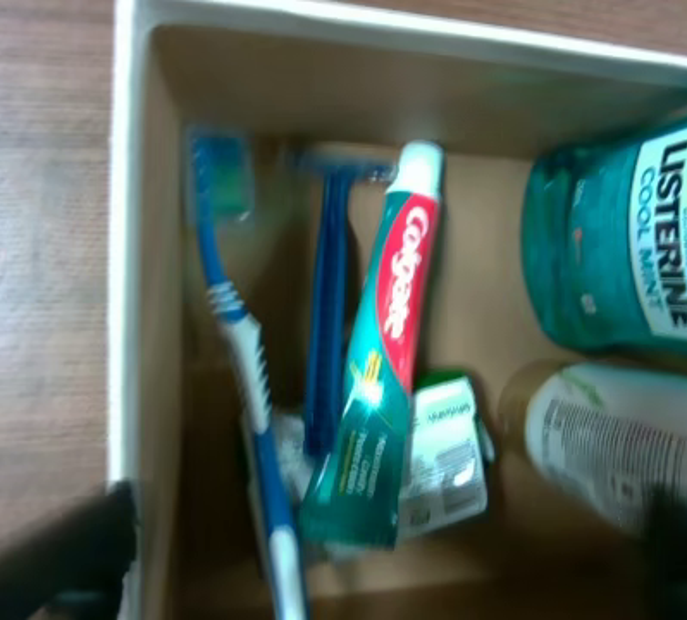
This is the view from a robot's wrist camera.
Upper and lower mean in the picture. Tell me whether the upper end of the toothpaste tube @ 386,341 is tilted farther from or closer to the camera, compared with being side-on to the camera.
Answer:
farther
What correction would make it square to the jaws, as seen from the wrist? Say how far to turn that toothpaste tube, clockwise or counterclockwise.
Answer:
turn it 12 degrees CCW
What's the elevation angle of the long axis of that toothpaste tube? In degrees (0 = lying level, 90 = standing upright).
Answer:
10 degrees
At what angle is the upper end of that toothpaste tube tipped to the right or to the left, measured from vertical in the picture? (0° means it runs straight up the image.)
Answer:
10 degrees right
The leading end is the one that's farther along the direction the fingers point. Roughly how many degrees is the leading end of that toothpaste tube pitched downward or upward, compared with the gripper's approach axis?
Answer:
52 degrees up
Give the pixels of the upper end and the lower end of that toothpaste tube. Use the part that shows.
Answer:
422,142 and 349,548
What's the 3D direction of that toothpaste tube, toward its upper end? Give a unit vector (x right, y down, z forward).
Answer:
x=0.19, y=-0.96, z=0.18
